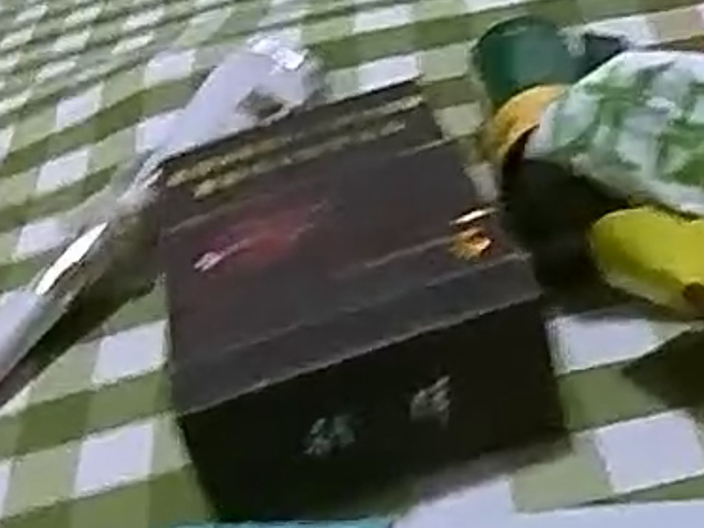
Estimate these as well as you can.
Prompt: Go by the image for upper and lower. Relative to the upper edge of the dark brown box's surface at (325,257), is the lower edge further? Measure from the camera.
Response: No.

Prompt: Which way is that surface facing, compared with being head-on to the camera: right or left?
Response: Left.

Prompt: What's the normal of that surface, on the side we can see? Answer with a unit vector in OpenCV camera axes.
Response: [-0.24, -0.82, -0.52]

